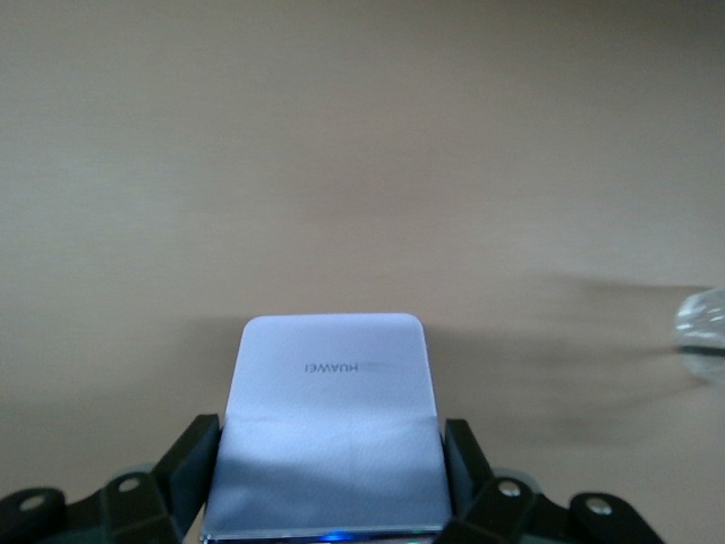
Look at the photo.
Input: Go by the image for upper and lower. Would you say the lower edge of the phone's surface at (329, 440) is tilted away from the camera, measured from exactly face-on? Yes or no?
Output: no
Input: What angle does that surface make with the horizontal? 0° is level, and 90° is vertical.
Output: 43 degrees
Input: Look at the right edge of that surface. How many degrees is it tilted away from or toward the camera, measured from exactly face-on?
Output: 5 degrees toward
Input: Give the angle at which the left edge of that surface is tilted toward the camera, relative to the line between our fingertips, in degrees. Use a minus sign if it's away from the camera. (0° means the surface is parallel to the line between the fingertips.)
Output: 0
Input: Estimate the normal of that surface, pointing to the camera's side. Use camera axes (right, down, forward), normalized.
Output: [-0.01, -0.69, -0.72]
